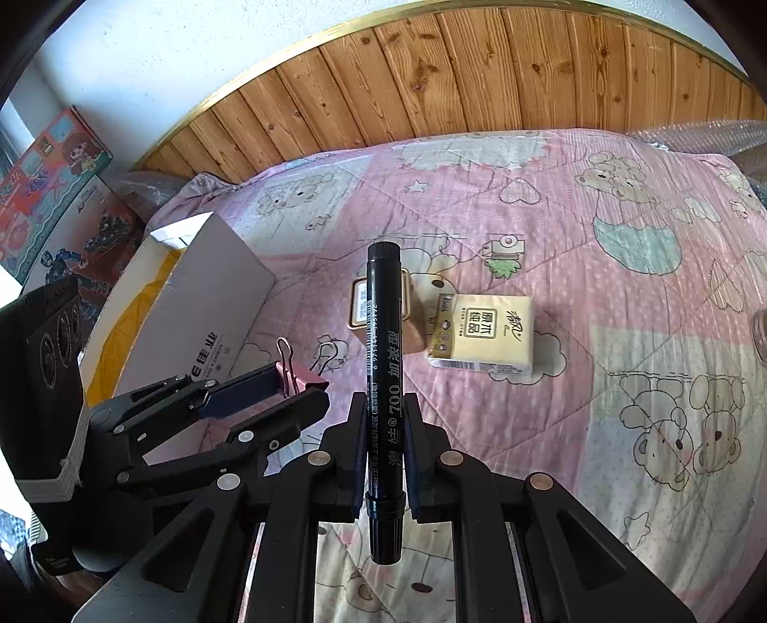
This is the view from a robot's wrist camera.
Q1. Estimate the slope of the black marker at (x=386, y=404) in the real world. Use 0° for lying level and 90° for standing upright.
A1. 19°.

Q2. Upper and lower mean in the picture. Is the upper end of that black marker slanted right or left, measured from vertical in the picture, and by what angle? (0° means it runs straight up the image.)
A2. Left by 1°.

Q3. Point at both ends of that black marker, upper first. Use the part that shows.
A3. (x=383, y=241) and (x=388, y=565)

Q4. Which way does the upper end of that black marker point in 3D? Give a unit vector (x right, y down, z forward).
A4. x=-0.02, y=-0.98, z=0.22

